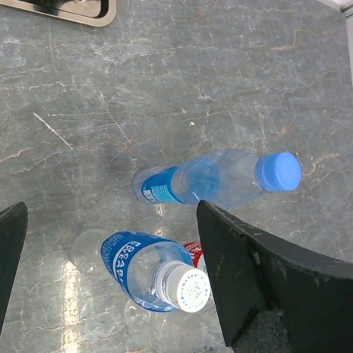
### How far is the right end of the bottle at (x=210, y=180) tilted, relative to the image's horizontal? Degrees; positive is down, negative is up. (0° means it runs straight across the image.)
-7

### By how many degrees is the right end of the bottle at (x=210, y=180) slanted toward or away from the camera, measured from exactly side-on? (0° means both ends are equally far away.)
40° toward the camera

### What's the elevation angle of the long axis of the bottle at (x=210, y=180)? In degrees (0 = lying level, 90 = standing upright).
80°

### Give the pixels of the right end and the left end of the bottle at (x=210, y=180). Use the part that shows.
(x=300, y=169) and (x=132, y=189)

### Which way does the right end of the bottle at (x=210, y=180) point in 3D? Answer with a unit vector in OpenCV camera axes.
x=0.72, y=-0.11, z=-0.68

